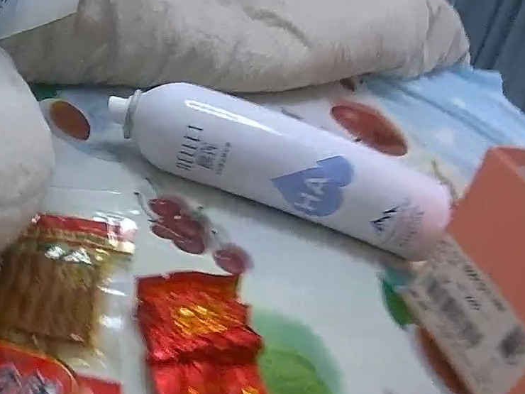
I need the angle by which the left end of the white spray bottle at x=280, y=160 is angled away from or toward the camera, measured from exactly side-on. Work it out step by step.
Ends: left x=108, y=103; right x=443, y=233
Axis, right to left (right, down, forward): [-0.93, -0.33, -0.17]
Result: Toward by 11 degrees
